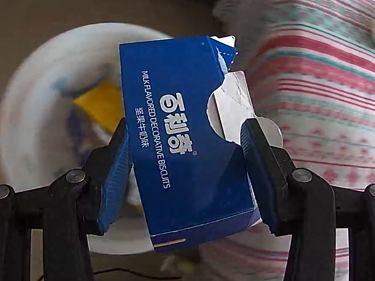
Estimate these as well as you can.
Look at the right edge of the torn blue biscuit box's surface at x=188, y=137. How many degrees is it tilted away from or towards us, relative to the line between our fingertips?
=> away by 7°
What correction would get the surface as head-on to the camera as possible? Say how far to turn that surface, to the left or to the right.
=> turn it left by 8°
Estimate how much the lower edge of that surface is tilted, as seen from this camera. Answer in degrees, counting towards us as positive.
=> 15
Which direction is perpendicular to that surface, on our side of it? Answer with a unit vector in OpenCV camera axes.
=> (0.13, -0.25, -0.96)
